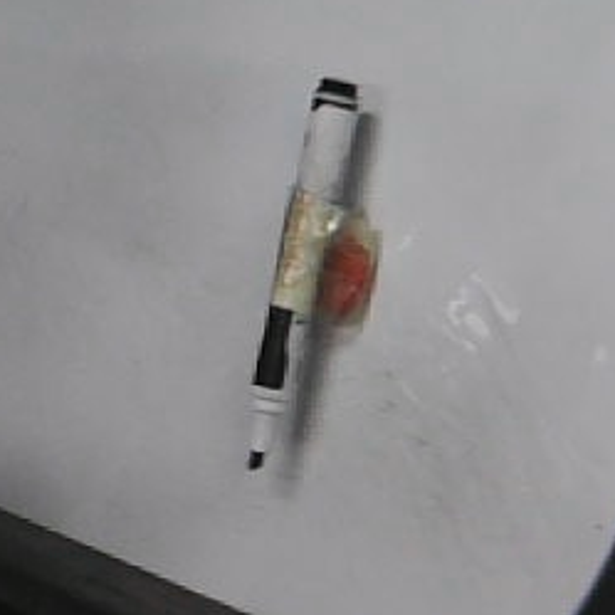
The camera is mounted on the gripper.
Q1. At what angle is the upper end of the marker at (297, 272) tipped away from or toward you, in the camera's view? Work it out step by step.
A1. Ends: upper (343, 82); lower (249, 467)
Axis, lower to upper (right, down, forward): (0.22, -0.95, -0.21)
Result: 11 degrees toward

